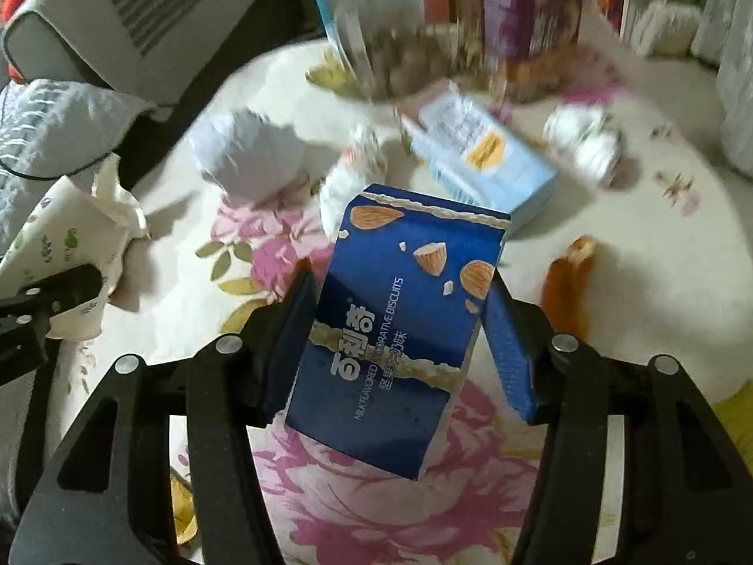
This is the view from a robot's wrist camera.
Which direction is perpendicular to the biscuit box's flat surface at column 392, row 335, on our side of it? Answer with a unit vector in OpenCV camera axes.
(-0.31, -0.07, -0.95)
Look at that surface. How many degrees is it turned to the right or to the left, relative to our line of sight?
16 degrees left
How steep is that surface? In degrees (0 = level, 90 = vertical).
18 degrees
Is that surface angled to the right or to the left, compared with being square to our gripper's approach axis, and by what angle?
18 degrees left
